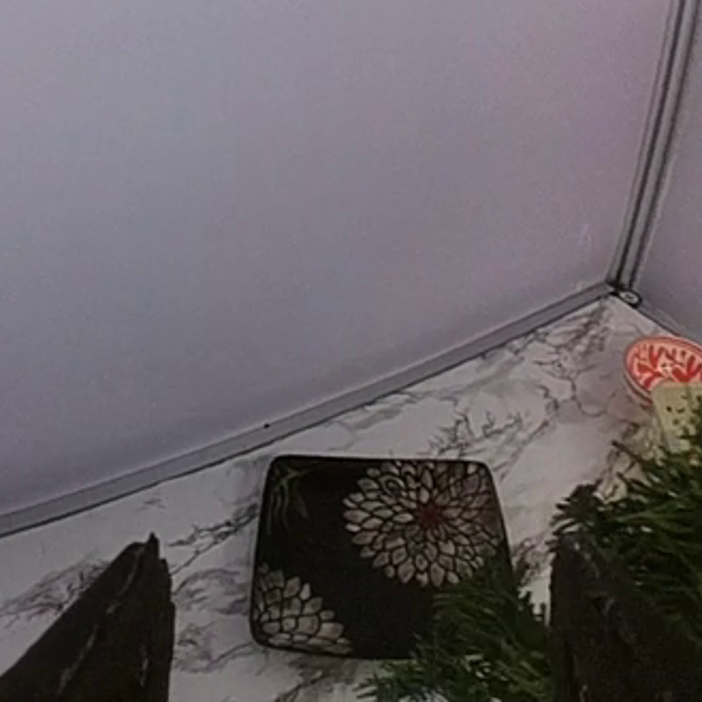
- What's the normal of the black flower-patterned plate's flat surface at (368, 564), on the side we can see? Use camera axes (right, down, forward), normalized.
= [0.06, -0.78, -0.63]
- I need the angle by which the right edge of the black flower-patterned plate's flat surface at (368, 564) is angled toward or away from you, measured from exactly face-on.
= Away by 5°.
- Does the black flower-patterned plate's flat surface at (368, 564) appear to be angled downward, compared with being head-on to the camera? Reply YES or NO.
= NO
